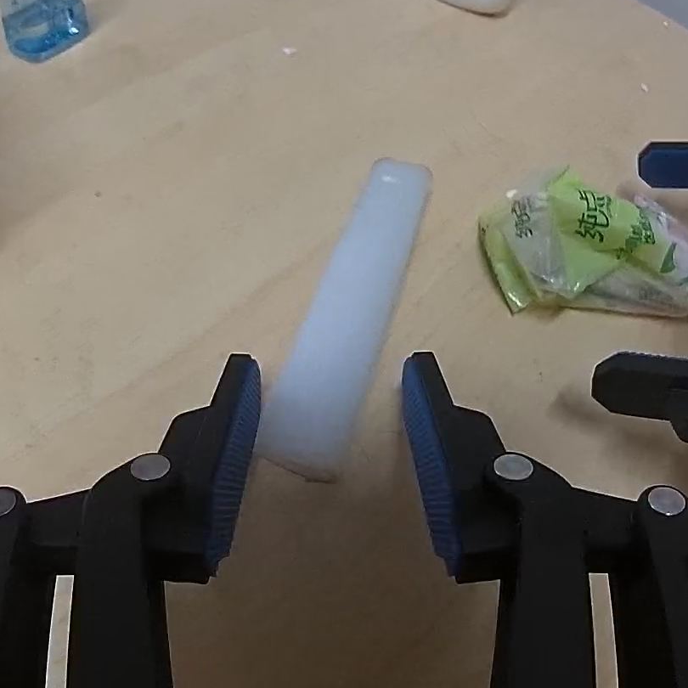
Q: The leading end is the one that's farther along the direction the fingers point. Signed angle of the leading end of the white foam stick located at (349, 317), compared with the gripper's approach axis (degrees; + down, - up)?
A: -33
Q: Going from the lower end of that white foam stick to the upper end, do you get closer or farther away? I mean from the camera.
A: Farther away.
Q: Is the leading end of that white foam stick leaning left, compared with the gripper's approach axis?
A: No.
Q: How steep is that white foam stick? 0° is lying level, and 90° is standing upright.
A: 0 degrees.
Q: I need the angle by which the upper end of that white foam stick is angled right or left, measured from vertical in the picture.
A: Right by 20 degrees.
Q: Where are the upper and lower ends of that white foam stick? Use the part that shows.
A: (405, 159) and (290, 473)
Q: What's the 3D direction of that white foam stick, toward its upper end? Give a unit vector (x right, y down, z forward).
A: [0.30, -0.83, 0.48]
